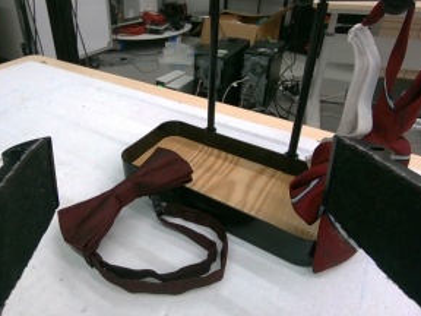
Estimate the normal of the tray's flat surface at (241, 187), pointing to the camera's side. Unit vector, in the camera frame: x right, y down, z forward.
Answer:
x=0.06, y=-0.81, z=-0.59
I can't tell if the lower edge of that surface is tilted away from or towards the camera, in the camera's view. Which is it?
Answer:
Towards
